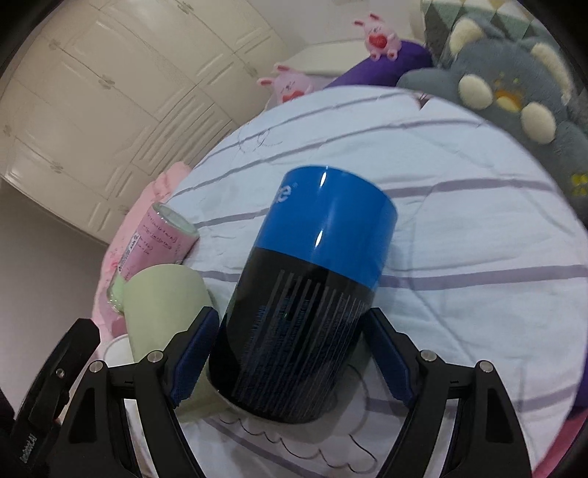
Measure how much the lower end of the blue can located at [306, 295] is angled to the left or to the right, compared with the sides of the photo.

Left by 20°

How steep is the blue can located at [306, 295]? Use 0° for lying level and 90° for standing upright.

5°

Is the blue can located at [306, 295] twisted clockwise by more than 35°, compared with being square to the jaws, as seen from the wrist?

No

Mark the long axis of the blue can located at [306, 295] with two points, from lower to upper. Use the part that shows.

[259, 416] and [346, 171]

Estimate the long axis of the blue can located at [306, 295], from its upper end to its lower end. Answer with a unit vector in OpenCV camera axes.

[-0.33, 0.93, -0.17]

